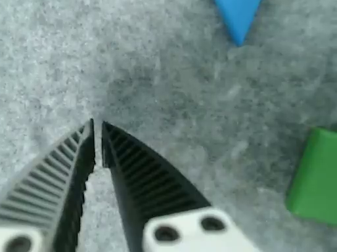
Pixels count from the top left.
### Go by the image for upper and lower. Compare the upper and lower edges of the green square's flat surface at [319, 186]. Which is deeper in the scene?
lower

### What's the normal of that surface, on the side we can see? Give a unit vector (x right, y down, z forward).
x=-0.24, y=0.18, z=-0.95

